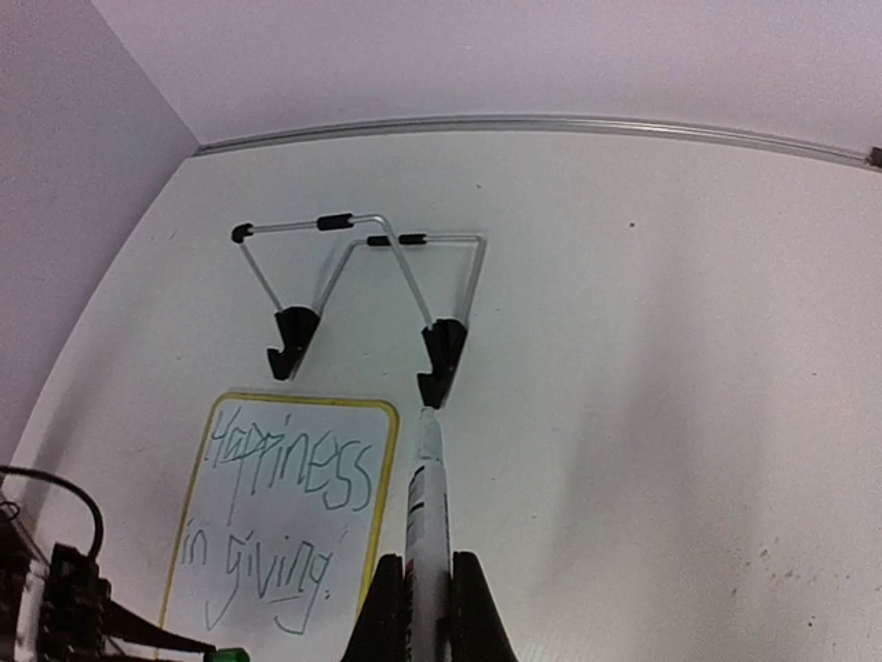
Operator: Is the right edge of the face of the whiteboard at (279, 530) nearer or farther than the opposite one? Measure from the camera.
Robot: nearer
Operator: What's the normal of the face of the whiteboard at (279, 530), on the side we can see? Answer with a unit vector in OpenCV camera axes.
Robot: x=-0.29, y=-0.49, z=-0.82
